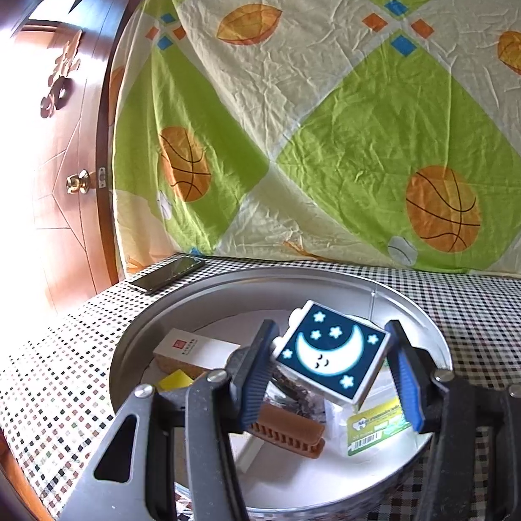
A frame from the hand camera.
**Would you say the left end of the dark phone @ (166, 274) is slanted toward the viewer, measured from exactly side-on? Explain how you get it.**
Ends: left (131, 292); right (203, 256)
Axis, right to left (right, down, forward): (-0.55, 0.32, -0.77)
Result: Yes.

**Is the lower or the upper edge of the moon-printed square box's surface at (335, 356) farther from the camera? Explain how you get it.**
Normal (right, down, forward): (-0.29, -0.64, -0.72)
Result: The upper edge.

